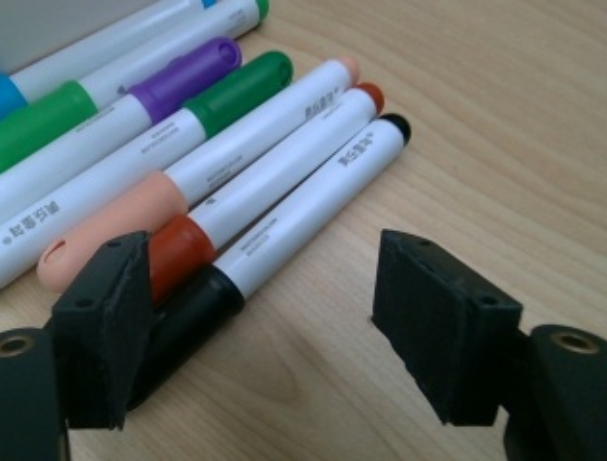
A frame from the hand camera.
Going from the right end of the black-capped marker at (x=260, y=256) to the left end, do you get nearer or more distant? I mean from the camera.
nearer
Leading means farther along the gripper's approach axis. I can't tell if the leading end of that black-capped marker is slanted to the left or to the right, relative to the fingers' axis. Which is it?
to the right
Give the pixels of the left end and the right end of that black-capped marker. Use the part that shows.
(x=119, y=392) and (x=402, y=117)
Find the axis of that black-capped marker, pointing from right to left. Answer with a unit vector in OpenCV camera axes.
x=-0.64, y=0.64, z=-0.43
